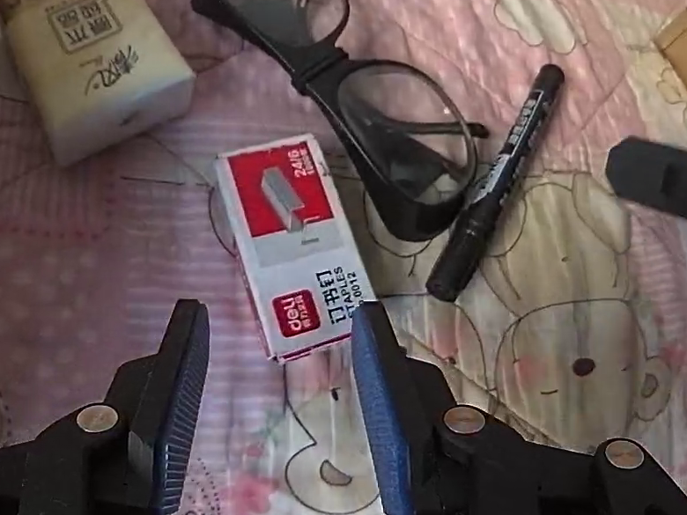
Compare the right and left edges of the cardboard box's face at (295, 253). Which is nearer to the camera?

left

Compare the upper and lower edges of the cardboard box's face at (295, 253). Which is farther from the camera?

upper

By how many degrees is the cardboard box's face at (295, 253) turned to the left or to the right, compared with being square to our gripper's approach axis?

right by 11°

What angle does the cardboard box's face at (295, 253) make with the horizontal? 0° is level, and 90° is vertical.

1°

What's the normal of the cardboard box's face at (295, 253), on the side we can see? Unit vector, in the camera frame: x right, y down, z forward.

(0.28, -0.27, -0.92)

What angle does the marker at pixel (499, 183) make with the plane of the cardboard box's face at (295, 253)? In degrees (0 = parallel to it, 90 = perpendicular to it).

0°

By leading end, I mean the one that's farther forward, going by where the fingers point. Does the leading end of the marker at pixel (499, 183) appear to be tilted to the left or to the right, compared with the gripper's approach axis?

right

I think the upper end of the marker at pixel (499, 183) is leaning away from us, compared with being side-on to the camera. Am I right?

yes

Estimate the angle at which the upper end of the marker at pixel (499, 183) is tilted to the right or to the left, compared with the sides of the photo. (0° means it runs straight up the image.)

right by 27°

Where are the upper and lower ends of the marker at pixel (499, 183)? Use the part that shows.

(555, 65) and (435, 297)

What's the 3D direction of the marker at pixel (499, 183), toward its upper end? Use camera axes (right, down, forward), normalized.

(0.54, -0.75, 0.38)

